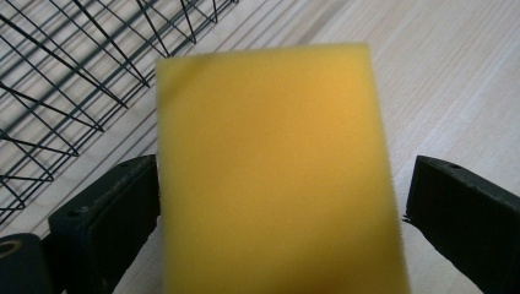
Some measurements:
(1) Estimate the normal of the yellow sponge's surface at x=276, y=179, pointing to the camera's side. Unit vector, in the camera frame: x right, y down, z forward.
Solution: (0.04, -0.20, -0.98)
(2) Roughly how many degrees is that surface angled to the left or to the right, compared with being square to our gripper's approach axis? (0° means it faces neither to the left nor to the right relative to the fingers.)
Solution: 3 degrees right
